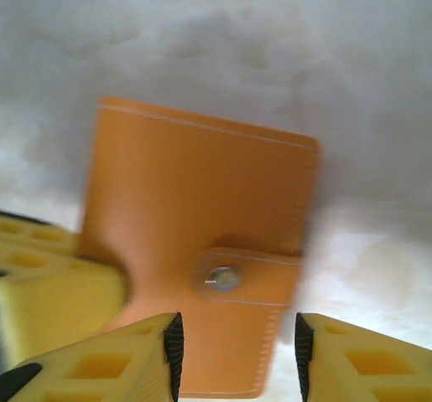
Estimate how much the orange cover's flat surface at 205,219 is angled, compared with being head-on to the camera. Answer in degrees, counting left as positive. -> -1
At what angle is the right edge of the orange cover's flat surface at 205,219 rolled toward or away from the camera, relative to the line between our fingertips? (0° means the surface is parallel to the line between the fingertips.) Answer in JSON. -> {"direction": "away", "degrees": 6}
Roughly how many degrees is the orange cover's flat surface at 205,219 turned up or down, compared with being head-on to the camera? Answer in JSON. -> {"direction": "down", "degrees": 16}
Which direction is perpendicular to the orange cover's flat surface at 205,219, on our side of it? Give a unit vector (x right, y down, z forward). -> [0.04, 0.21, -0.98]
